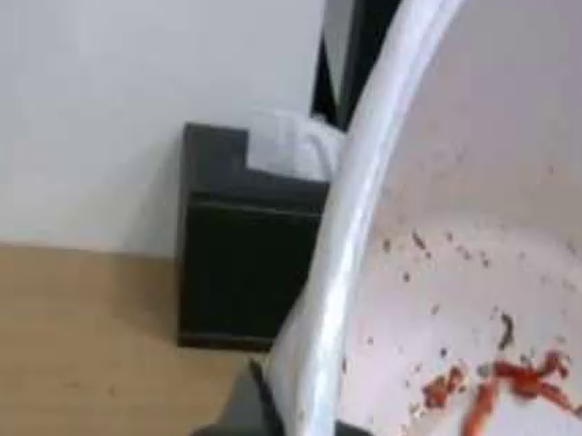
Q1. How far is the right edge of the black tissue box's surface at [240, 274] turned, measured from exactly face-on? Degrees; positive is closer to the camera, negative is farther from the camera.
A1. -7

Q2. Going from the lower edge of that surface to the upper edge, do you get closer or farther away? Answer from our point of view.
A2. Closer

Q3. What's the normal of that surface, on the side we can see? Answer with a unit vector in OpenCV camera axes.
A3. (0.18, 0.40, -0.90)

